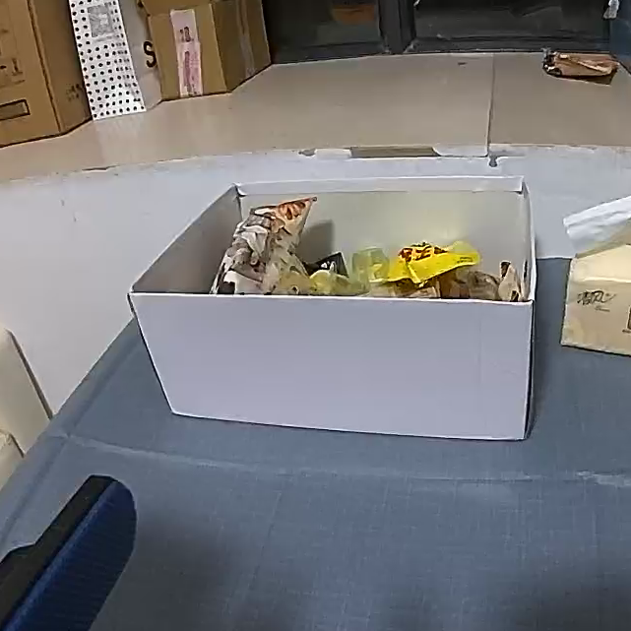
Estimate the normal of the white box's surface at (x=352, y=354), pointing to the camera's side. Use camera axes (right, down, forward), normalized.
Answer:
x=-0.27, y=0.57, z=-0.77
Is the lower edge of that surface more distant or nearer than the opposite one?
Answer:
More distant.
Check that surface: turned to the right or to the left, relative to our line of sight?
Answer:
To the left.
